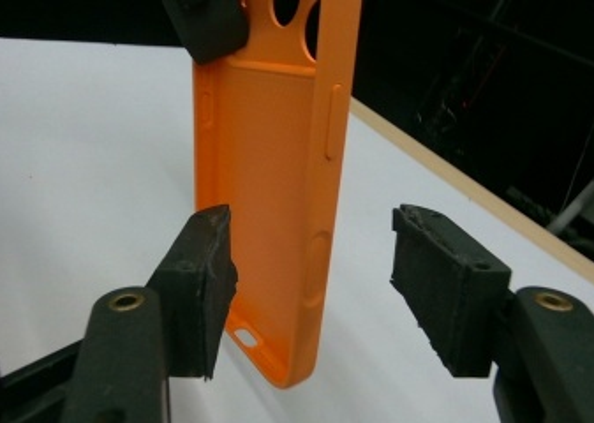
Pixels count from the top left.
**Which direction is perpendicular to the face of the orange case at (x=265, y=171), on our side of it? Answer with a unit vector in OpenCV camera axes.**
[-0.74, 0.18, -0.65]

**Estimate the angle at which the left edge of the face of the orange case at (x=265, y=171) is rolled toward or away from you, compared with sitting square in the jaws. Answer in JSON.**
{"direction": "away", "degrees": 50}

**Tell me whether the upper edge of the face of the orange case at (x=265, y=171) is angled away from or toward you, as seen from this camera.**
Toward.

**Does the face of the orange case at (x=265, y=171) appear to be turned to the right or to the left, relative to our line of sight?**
Left.

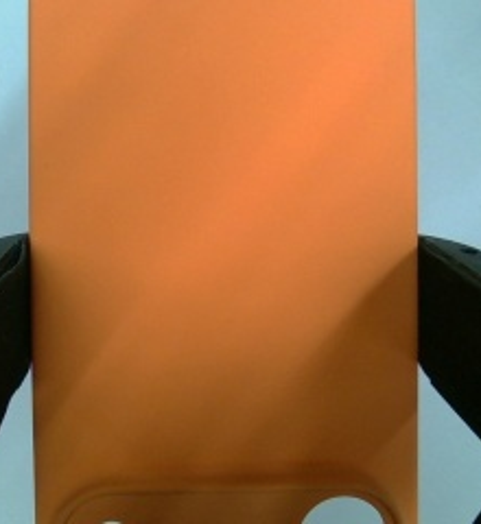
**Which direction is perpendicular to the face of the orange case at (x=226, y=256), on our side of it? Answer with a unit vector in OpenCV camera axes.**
[0.15, 0.02, -0.99]

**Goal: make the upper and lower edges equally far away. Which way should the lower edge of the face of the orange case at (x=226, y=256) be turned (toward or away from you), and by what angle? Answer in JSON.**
{"turn": "none", "degrees": 0}

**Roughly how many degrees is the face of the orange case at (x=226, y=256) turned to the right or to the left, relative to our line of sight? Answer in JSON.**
{"direction": "right", "degrees": 7}

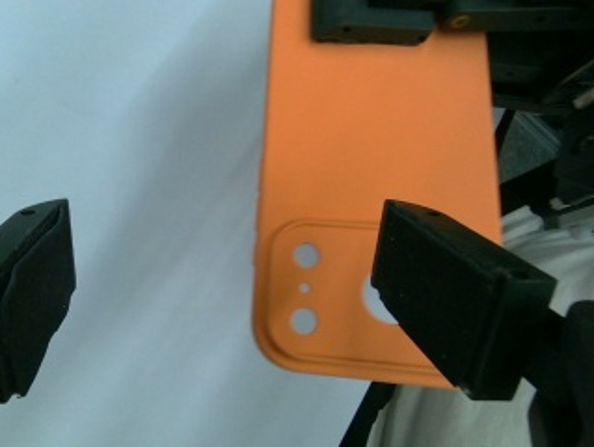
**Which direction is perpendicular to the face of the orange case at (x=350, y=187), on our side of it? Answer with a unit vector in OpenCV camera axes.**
[0.17, -0.24, -0.96]

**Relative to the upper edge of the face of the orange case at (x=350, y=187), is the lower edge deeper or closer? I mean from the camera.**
Closer.

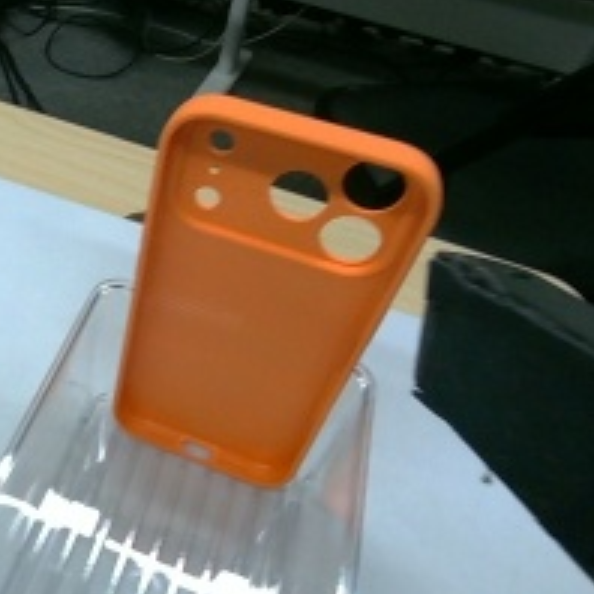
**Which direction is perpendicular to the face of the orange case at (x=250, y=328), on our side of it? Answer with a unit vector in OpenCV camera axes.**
[-0.13, 0.65, -0.75]

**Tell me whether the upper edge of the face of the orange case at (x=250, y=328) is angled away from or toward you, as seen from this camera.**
Toward.

